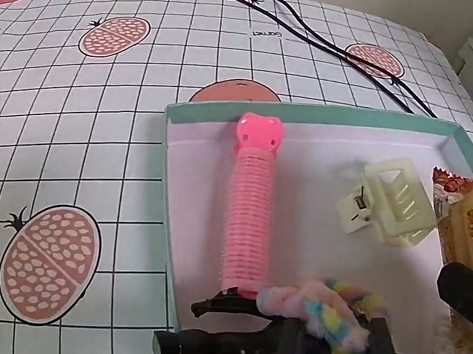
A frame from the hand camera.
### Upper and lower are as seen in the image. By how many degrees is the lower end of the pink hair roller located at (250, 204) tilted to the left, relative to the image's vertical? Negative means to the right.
5

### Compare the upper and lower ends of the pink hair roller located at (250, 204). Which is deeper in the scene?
the upper end

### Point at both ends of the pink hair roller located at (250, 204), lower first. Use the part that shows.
(244, 295) and (260, 113)

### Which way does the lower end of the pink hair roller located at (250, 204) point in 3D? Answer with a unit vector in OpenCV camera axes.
(-0.10, 0.82, -0.57)

